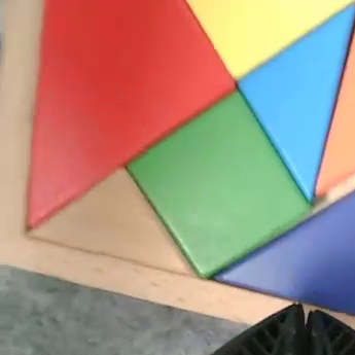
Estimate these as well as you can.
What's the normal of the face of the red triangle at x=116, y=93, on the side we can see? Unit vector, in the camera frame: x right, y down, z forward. [-0.37, 0.06, -0.93]
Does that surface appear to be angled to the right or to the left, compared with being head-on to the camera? to the left
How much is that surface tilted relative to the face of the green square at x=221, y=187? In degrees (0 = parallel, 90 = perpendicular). 3°
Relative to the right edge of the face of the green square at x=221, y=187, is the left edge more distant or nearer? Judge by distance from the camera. more distant
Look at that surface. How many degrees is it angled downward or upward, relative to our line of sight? downward by 2°
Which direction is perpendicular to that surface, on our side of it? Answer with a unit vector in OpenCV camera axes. [-0.41, 0.02, -0.91]
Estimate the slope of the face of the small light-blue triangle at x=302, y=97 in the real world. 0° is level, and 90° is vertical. 6°
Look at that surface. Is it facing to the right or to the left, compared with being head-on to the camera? to the left
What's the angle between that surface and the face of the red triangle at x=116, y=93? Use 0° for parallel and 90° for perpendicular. 4°
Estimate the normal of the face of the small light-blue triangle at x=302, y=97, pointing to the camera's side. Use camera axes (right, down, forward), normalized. [-0.42, 0.02, -0.91]
